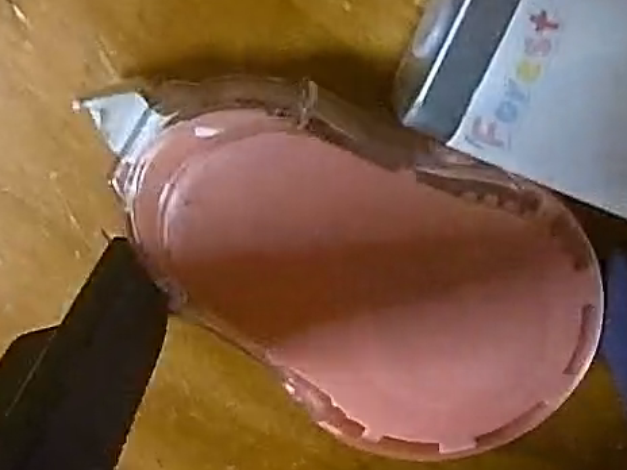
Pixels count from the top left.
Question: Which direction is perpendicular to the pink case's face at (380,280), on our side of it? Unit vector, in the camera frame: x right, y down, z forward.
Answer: x=0.01, y=0.40, z=-0.92

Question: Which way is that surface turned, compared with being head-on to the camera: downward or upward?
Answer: Down

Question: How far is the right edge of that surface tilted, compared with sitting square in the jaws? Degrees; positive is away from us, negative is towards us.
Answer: 4

